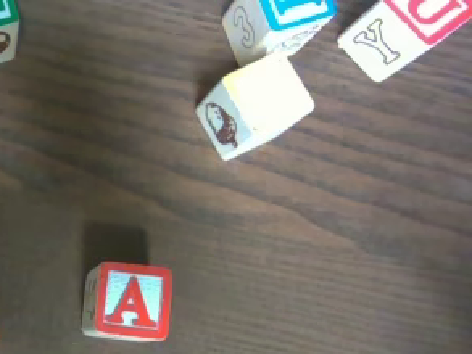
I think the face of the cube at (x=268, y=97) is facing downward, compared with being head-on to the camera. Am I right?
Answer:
nope
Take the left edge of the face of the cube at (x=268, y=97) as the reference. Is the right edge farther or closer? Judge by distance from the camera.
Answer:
farther
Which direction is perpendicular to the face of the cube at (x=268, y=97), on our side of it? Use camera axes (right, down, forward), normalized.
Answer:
(0.42, -0.26, -0.87)
